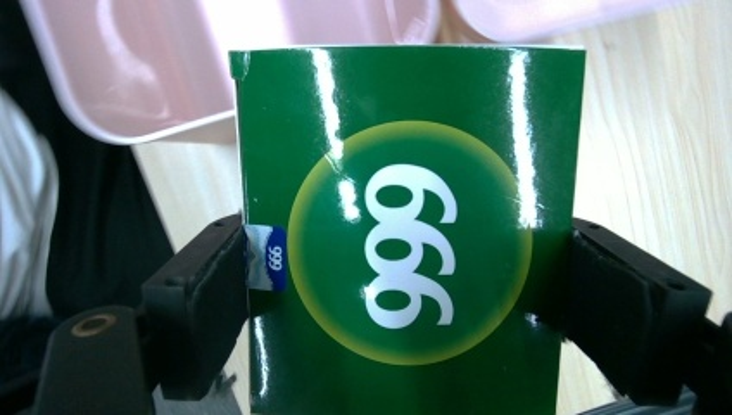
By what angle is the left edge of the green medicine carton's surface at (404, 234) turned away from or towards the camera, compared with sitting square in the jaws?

2 deg away

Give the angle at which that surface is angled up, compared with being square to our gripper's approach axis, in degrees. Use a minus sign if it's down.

10

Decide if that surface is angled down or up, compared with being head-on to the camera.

Down

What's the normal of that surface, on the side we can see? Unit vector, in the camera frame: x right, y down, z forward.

[-0.02, 0.14, -0.99]

